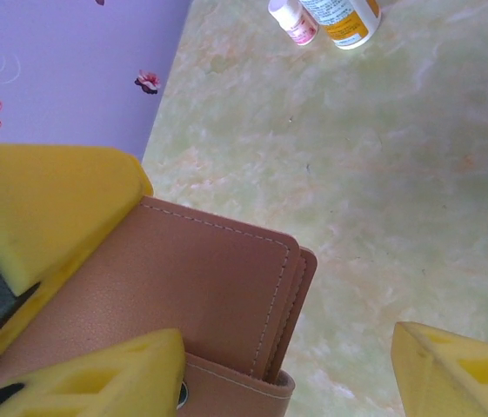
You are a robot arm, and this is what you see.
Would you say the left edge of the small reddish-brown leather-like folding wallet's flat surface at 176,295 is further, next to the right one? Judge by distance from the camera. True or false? True
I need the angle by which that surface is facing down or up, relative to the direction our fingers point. 29 degrees up
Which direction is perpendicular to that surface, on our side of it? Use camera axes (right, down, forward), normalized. x=-0.10, y=-0.07, z=-0.99
